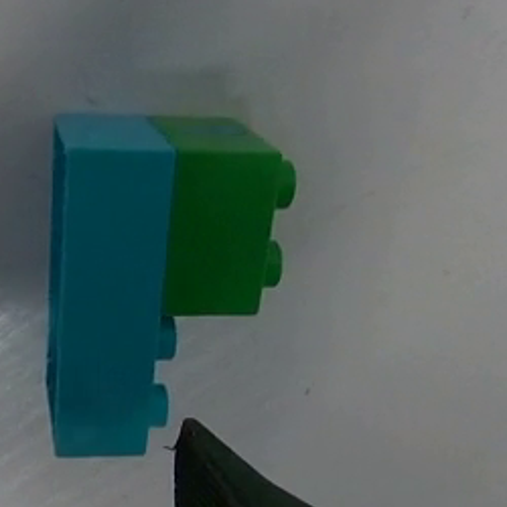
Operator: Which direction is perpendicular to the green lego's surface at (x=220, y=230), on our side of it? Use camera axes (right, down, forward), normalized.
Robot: x=0.28, y=0.33, z=-0.90
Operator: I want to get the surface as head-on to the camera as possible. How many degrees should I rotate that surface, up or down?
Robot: turn it up by 18°
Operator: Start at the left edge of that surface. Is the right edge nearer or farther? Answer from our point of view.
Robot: farther
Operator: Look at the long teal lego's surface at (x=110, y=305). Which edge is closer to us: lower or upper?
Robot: upper
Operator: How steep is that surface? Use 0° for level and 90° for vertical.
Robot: 3°
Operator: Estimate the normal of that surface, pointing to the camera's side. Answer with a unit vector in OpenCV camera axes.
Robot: x=0.23, y=0.34, z=-0.91
